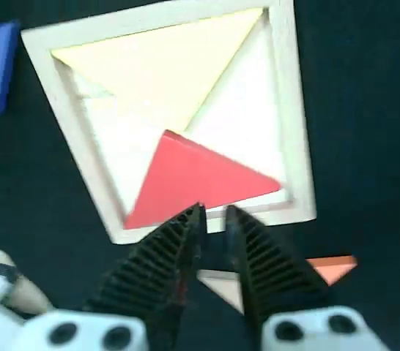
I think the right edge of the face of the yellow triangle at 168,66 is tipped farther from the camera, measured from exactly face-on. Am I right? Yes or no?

no

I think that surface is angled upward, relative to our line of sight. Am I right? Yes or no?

no

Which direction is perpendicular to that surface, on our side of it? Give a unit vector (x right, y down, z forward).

(-0.09, 0.49, -0.87)

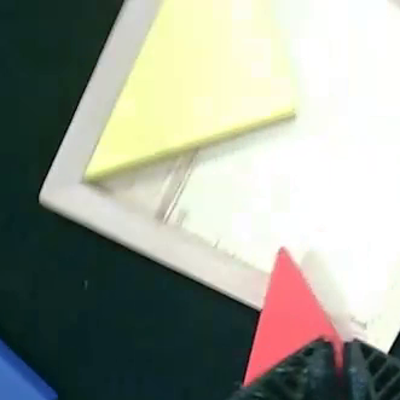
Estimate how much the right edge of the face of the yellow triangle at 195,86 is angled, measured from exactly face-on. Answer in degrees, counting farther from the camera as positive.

-13

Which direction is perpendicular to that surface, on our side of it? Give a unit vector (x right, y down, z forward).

(-0.23, -0.05, -0.97)

